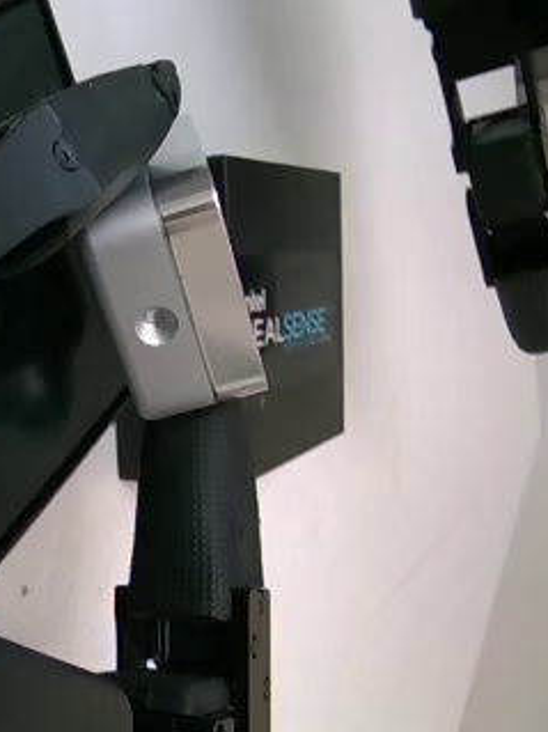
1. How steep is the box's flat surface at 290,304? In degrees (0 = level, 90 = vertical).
1 degree
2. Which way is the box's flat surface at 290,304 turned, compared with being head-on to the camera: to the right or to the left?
to the right
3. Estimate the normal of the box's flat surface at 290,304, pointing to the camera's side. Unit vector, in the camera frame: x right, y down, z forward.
[0.92, 0.01, -0.39]
